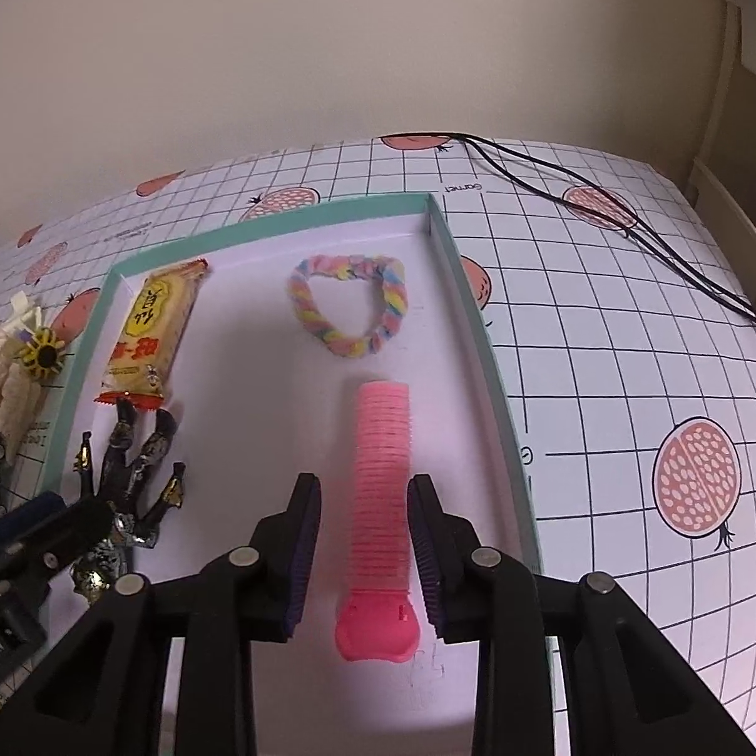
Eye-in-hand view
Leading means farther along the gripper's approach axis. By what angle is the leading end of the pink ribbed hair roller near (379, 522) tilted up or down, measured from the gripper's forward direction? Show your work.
Ends: upper (384, 380); lower (373, 662)
Axis, lower to upper (right, down, forward): (0.03, -0.82, 0.57)
Fingers: (-0.05, -0.24, 0.97)
Result: Up by 41°
